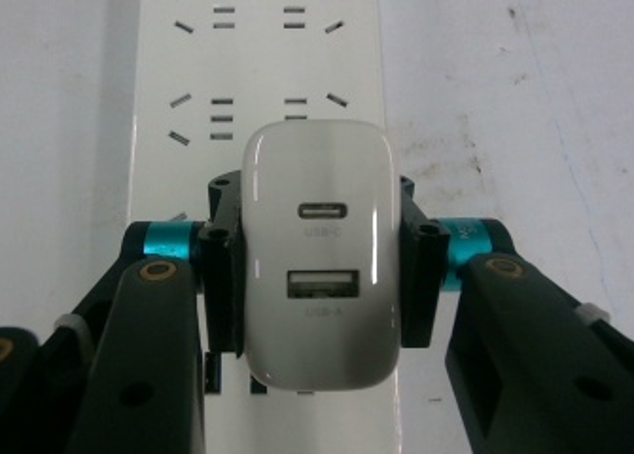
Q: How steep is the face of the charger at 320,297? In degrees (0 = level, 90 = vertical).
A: 10 degrees.
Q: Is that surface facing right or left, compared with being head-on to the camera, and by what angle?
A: 3 degrees right.
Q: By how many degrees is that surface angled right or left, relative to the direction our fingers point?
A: 4 degrees left.
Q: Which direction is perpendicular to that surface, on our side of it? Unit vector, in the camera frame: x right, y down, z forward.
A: [0.04, -0.02, -1.00]
